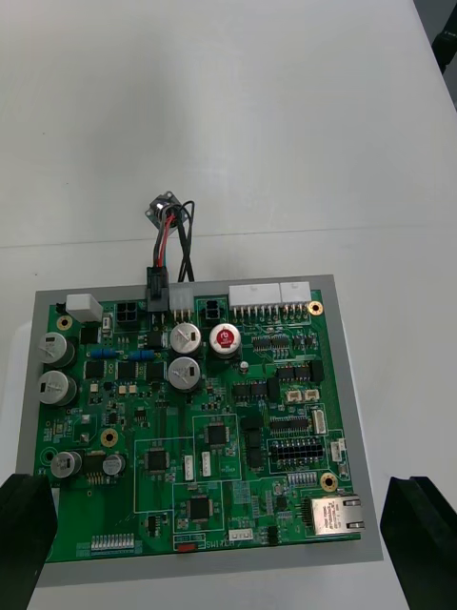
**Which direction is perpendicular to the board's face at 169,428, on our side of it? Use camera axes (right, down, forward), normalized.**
x=0.01, y=-0.34, z=-0.94

